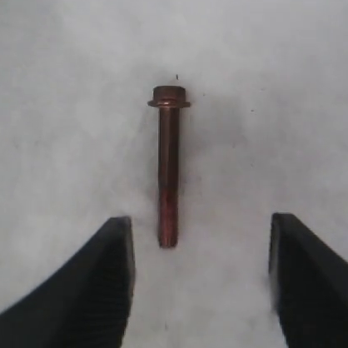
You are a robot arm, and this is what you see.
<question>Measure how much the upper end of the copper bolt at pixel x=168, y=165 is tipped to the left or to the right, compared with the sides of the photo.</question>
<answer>1° to the right</answer>
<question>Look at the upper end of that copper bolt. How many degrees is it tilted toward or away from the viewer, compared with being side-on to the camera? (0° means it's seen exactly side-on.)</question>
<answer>7° toward the viewer</answer>
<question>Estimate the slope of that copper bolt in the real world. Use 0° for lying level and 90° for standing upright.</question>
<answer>5°</answer>
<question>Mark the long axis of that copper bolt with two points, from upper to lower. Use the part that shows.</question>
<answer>x=170, y=86 and x=166, y=247</answer>
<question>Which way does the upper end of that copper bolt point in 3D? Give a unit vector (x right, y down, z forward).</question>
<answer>[0.02, -0.99, -0.14]</answer>
